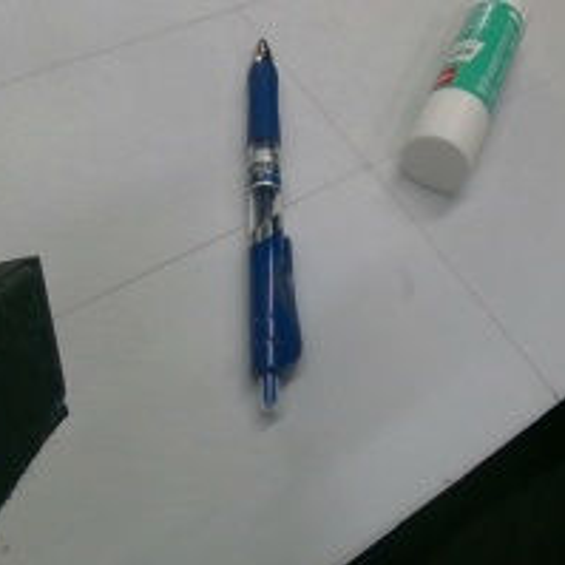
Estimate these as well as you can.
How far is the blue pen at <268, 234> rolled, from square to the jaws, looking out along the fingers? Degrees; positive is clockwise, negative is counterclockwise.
-6
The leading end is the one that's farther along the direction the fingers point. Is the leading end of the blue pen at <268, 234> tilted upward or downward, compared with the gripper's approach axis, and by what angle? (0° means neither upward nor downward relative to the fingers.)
Up by 50°
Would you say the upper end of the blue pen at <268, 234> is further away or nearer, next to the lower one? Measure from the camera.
Further away
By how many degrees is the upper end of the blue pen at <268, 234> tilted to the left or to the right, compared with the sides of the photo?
Left by 3°
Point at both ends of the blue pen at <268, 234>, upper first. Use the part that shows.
<258, 41> and <278, 409>
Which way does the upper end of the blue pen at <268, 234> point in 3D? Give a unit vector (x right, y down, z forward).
[-0.05, -0.88, 0.47]
